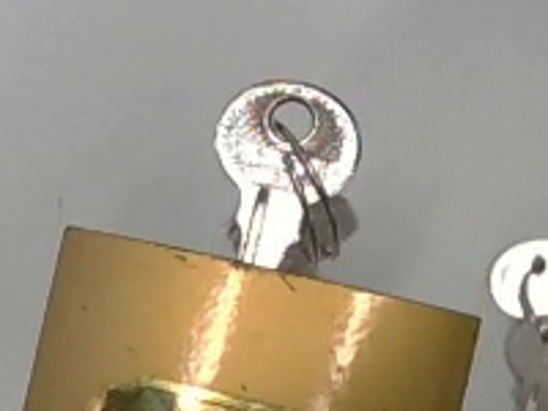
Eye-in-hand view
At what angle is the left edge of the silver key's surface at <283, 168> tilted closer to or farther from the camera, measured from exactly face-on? closer to the camera by 1 deg
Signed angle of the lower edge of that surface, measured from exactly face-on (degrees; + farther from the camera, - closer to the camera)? -5
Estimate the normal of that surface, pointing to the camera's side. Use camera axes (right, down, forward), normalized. [0.01, -0.05, -1.00]
